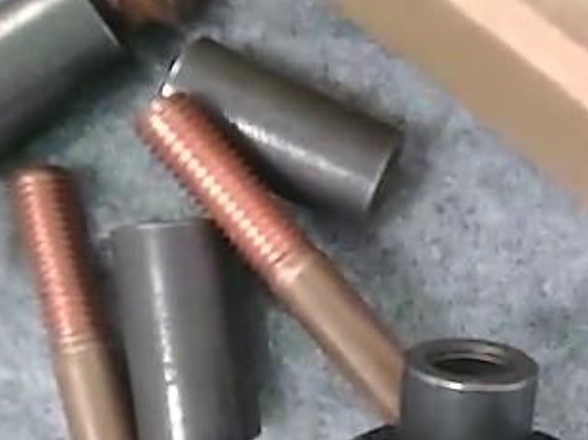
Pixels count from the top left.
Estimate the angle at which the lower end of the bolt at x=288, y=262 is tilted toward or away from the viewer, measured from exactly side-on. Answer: 4° toward
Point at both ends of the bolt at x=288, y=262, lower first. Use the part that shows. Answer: x=410, y=406 and x=153, y=102
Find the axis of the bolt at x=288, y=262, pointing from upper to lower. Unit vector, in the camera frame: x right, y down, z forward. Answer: x=0.63, y=0.77, z=-0.10
